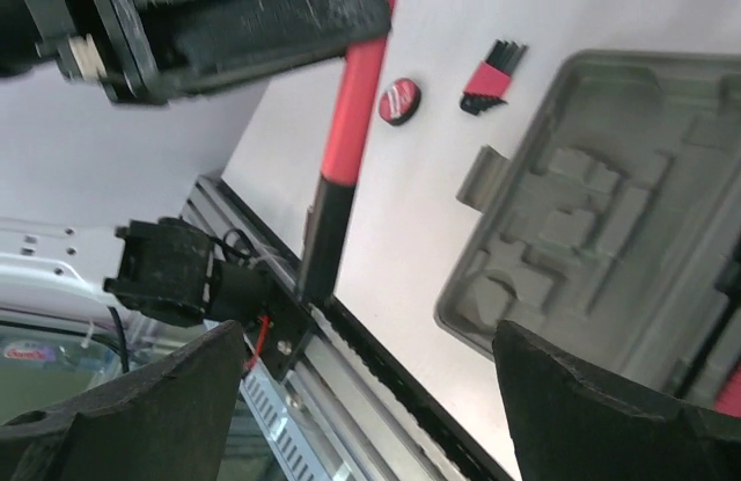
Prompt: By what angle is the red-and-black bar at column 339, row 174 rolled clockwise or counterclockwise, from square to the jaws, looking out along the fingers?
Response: clockwise by 16°

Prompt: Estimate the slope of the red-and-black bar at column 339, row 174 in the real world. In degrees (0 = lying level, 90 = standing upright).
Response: 16°

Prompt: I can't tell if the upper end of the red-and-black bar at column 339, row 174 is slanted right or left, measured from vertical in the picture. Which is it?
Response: right

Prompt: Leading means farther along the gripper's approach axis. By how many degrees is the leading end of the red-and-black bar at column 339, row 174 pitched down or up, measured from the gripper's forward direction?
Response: up by 55°

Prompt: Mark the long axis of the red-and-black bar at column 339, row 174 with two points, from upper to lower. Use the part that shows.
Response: column 369, row 33 and column 312, row 301

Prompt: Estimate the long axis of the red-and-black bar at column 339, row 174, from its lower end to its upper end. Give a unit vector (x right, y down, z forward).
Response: x=0.23, y=-0.95, z=-0.20

